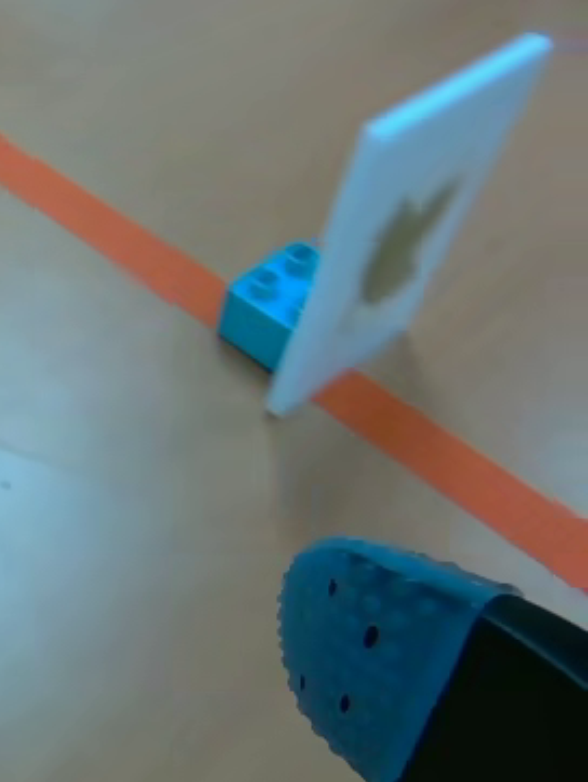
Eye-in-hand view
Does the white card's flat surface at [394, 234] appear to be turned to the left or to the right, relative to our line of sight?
right
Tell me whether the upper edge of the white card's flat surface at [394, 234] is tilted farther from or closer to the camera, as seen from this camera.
closer
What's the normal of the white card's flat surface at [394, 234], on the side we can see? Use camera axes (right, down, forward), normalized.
x=0.73, y=0.59, z=-0.34
